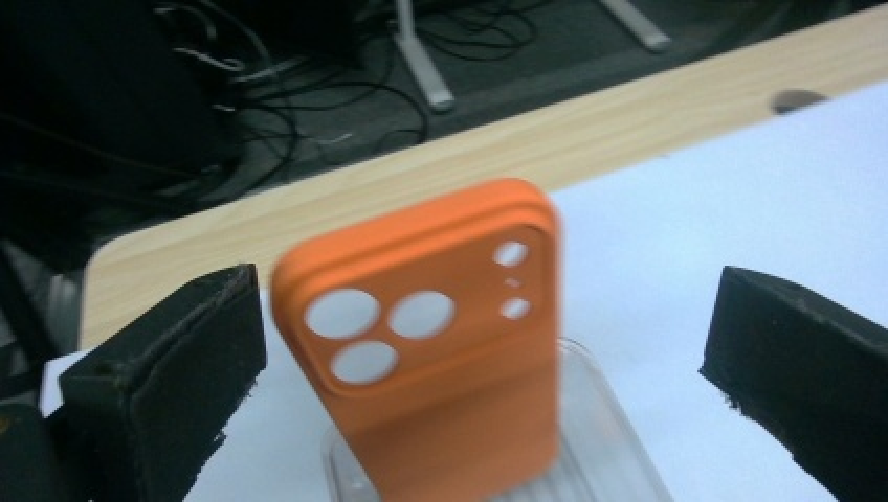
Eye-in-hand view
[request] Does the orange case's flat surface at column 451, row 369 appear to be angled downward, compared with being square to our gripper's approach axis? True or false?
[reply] true
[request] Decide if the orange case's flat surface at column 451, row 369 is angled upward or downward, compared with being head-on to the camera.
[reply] down
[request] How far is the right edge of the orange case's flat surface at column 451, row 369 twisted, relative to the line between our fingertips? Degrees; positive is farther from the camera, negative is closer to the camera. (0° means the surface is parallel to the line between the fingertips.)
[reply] 17
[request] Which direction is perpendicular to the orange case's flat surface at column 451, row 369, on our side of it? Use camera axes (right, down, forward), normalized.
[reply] x=0.29, y=0.59, z=-0.75
